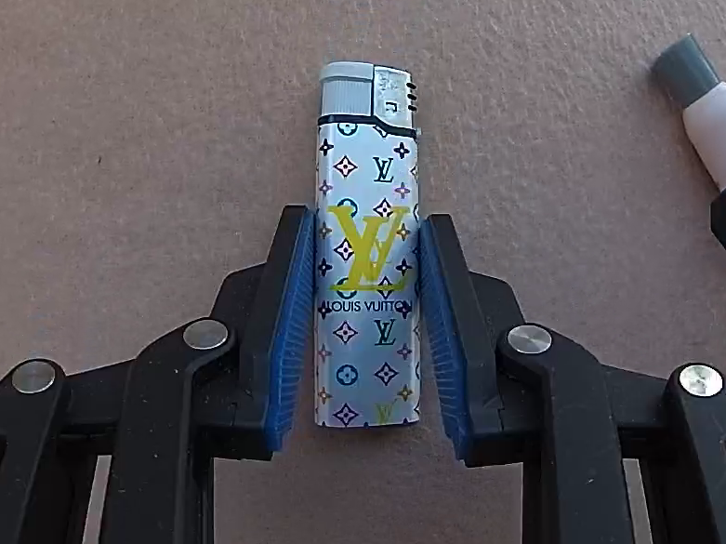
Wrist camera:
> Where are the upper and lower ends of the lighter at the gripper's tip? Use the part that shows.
(364, 62) and (370, 428)
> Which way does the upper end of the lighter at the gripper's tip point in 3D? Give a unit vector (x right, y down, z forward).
[-0.02, -1.00, 0.02]
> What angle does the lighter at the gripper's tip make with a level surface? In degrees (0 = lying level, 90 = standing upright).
1 degree
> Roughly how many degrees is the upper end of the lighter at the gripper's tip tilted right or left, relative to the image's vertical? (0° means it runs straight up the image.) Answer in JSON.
{"direction": "left", "degrees": 1}
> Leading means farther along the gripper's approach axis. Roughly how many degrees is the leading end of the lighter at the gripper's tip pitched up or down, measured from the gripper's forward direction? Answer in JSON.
{"direction": "up", "degrees": 54}
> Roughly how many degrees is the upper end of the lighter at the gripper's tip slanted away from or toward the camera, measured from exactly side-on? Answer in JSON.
{"direction": "away", "degrees": 4}
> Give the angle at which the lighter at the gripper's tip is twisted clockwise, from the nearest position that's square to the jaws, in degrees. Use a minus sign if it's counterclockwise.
-1
